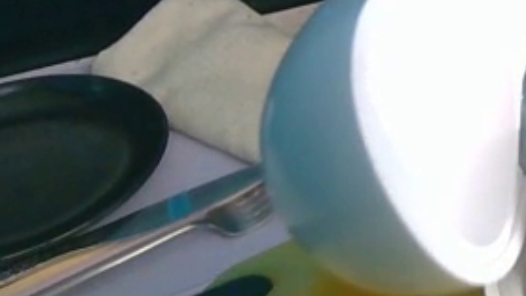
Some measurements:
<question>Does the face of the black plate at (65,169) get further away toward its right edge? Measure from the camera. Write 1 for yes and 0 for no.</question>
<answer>0</answer>
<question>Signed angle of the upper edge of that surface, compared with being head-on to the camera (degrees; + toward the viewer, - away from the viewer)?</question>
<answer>-46</answer>
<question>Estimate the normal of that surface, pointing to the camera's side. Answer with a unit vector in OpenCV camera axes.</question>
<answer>x=-0.08, y=-0.71, z=-0.70</answer>
